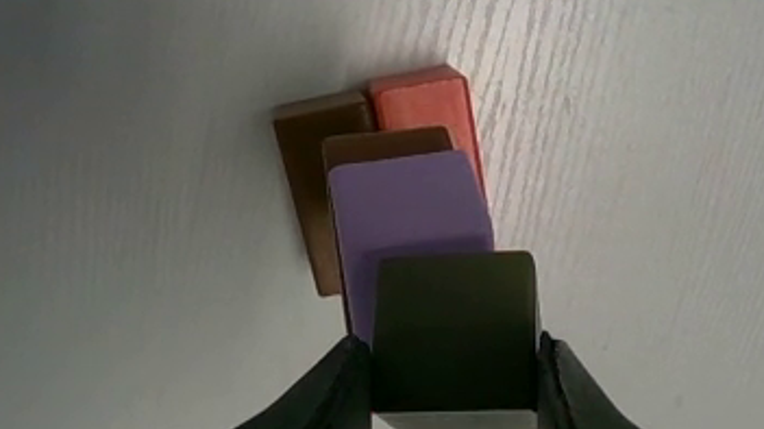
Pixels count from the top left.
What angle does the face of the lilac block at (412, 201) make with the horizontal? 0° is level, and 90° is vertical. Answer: 55°
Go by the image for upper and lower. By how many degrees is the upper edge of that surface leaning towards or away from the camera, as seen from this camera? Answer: away from the camera by 39°
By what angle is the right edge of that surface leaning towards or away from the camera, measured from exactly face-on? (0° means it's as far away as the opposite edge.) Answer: towards the camera by 9°
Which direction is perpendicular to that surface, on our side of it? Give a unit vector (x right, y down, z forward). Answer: (-0.15, -0.61, -0.78)
